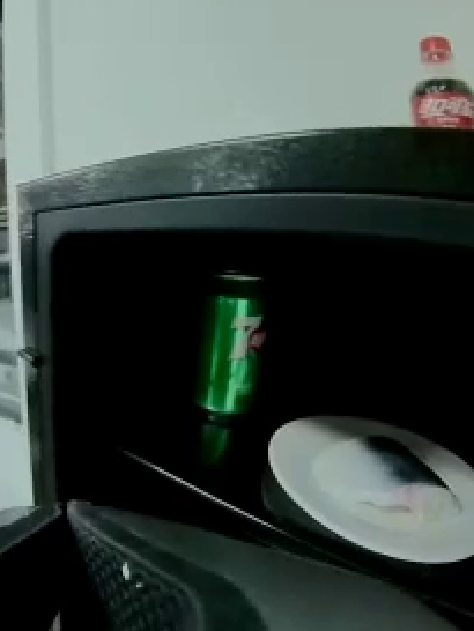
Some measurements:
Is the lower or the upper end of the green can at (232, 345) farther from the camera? lower
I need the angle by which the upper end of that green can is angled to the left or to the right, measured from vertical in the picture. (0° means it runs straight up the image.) 7 degrees right
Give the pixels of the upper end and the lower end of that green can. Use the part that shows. (239, 273) and (222, 415)
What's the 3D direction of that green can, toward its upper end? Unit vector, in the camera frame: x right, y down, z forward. x=0.10, y=-0.98, z=-0.18
